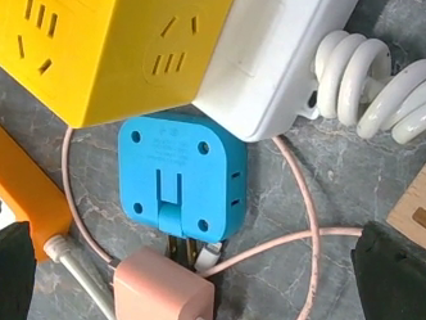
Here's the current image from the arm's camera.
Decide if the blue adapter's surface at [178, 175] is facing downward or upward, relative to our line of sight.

down

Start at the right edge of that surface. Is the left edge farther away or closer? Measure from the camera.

farther away

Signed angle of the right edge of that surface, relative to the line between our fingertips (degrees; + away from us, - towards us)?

-37

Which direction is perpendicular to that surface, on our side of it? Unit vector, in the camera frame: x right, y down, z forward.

(-0.58, 0.19, -0.79)

